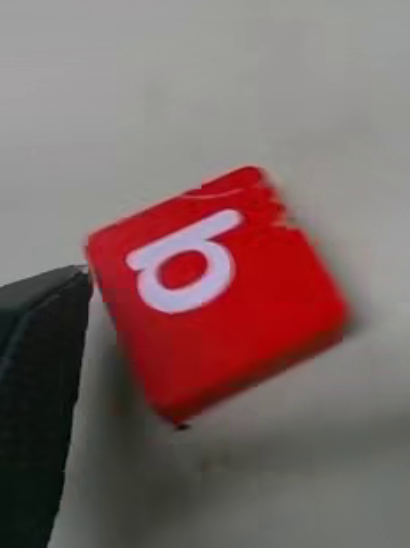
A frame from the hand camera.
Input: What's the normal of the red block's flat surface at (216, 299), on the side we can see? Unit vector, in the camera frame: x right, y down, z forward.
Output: x=-0.12, y=-0.45, z=-0.88
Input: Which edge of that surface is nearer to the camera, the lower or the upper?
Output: the lower edge
